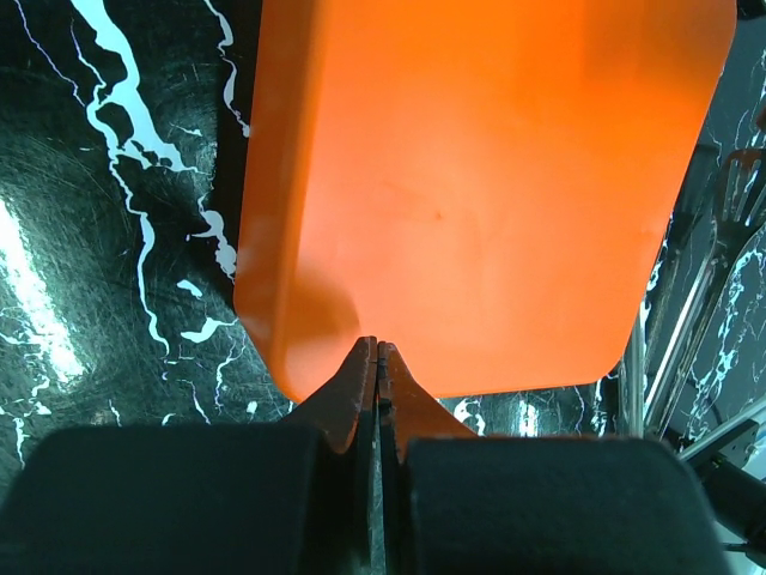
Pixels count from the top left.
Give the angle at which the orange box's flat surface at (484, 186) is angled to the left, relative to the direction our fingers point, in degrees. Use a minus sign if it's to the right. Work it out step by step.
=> Normal (right, down, forward): [0.43, 0.32, -0.84]
Fingers: [0.01, -0.76, 0.66]
Result: -29
